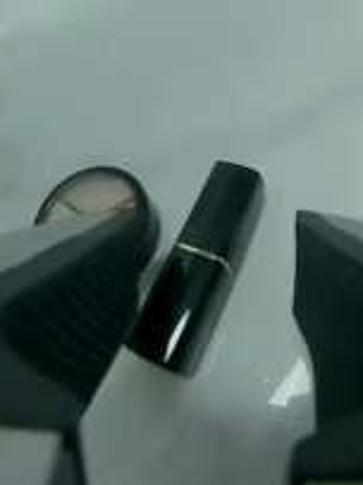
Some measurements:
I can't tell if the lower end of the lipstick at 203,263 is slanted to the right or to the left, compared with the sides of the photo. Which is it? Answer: Left
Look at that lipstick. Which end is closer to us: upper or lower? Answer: Lower
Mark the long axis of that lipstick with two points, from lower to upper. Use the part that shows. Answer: 155,364 and 245,167
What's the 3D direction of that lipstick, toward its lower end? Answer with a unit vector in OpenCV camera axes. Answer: x=-0.44, y=0.87, z=-0.22
